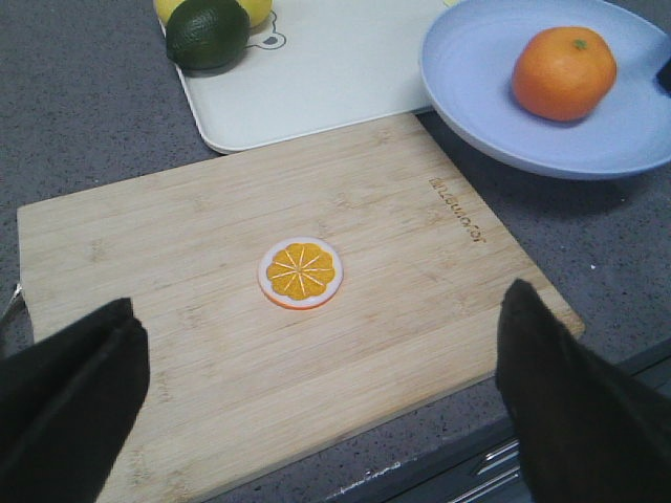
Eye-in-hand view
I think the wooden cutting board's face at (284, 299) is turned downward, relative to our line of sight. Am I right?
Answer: no
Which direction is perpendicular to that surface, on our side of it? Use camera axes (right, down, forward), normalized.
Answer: (0.04, -0.60, -0.80)
